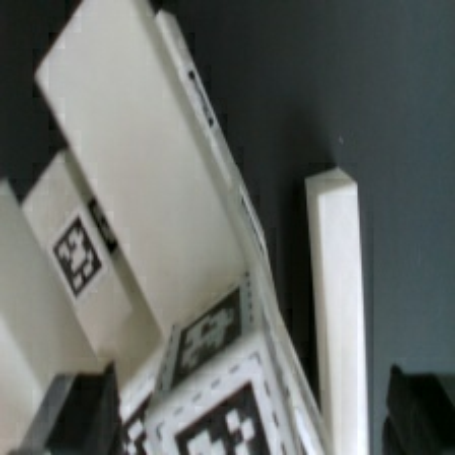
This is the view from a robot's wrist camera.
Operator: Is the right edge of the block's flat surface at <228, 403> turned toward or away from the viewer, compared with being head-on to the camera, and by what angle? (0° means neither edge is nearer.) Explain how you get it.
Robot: Normal (right, down, forward): (-0.07, 0.25, -0.97)
Result: toward by 4°
